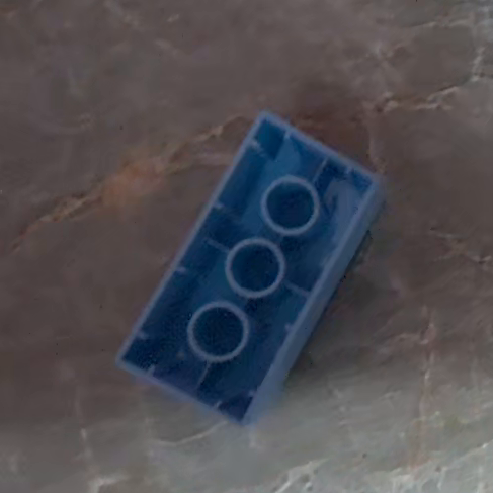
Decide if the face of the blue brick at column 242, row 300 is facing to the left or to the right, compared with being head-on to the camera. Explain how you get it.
Normal (right, down, forward): x=-0.19, y=-0.12, z=-0.97
Result: to the left
